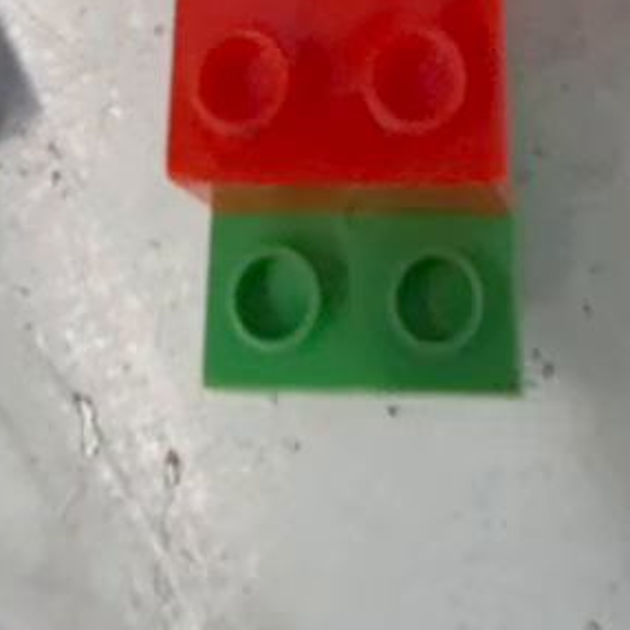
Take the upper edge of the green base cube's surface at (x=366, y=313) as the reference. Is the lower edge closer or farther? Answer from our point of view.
Farther.
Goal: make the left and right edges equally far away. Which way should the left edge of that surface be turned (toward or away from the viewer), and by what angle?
Turn it 7 degrees toward the viewer.
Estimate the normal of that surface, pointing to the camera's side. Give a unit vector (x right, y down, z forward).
(-0.15, 0.31, -0.94)
